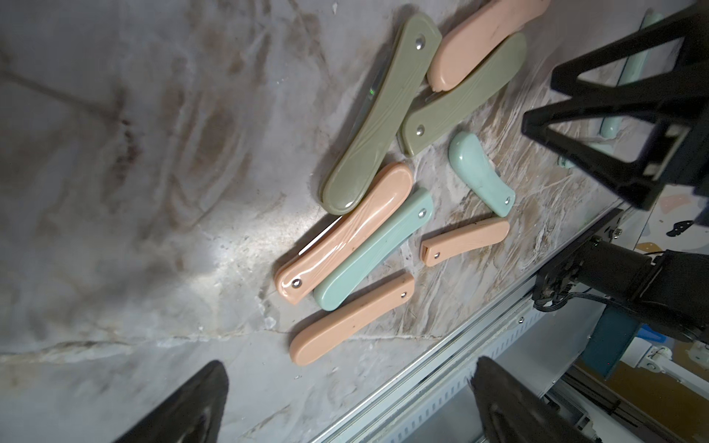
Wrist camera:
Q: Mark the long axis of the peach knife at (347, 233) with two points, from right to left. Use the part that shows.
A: (412, 172) and (280, 294)
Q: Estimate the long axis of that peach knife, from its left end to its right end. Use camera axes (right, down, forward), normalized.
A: x=0.75, y=-0.65, z=0.14
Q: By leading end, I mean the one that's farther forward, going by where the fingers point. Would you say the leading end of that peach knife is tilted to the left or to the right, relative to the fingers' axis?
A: Right.
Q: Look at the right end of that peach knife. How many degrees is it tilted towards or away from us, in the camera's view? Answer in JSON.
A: {"direction": "away", "degrees": 6}
